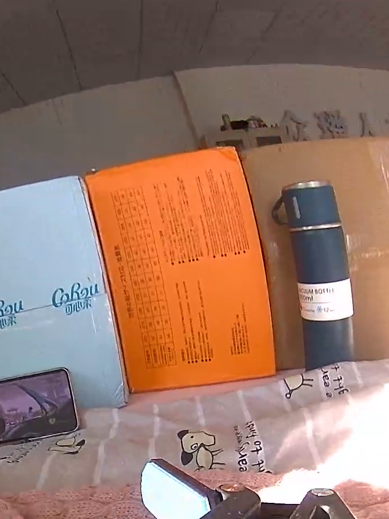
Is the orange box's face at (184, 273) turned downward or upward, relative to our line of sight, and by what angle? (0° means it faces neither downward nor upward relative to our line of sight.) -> 3 degrees down
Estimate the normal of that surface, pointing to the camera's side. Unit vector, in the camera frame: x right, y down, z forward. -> (0.01, 0.02, -1.00)
